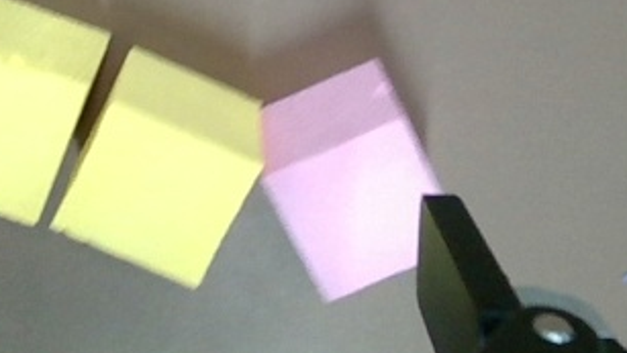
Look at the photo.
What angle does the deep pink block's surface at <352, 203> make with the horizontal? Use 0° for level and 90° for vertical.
1°
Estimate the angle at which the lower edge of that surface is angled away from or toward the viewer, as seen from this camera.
Away from the viewer by 31°
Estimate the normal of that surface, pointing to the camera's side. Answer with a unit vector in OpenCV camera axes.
x=0.09, y=0.48, z=-0.87
